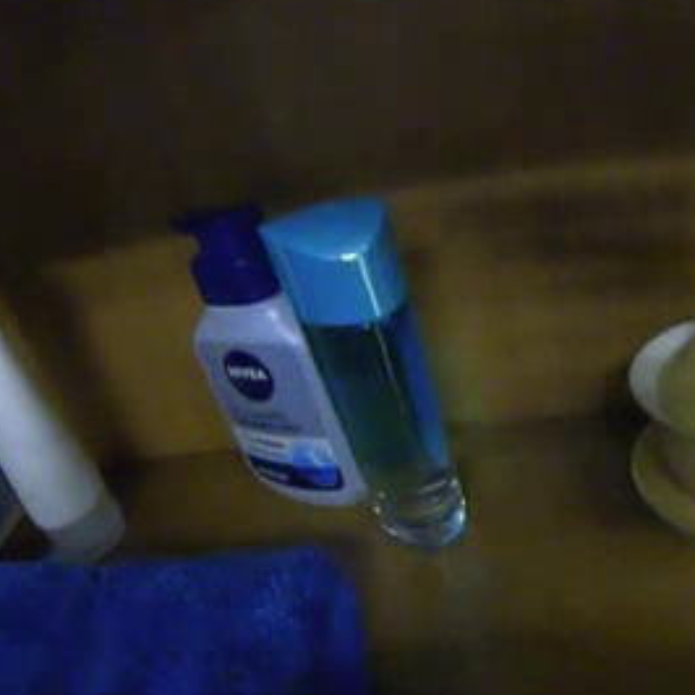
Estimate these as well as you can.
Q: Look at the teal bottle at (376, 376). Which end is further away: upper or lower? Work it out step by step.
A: Ends: upper (321, 203); lower (437, 548)
Axis, lower to upper (right, down, forward): [-0.26, -0.82, -0.51]
Result: Lower.
